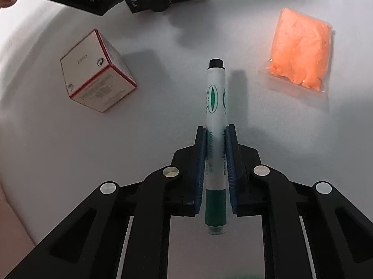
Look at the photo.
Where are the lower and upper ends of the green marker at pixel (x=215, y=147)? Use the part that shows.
(x=216, y=234) and (x=215, y=59)
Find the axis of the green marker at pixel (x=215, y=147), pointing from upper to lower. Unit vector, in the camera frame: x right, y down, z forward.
[-0.01, 1.00, -0.01]
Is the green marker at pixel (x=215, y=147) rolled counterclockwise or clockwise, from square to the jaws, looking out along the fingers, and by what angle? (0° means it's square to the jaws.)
CCW by 1 degree
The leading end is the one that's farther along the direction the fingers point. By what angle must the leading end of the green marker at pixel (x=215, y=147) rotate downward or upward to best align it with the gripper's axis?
turn it down by 59 degrees
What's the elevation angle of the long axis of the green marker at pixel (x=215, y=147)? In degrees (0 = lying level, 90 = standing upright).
5 degrees
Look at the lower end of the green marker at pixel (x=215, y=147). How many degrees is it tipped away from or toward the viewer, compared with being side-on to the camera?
away by 2 degrees
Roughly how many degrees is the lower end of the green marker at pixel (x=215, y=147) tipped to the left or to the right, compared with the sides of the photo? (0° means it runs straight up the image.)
0 degrees
